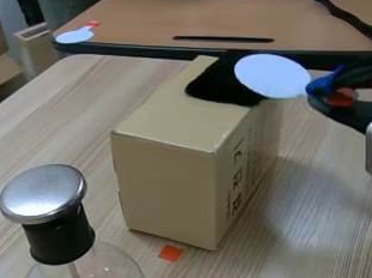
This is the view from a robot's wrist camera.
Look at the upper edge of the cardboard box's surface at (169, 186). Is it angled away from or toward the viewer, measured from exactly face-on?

toward

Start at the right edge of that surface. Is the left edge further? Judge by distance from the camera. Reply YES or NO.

YES

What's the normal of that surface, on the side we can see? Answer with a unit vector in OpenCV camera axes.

(-0.46, 0.42, -0.78)

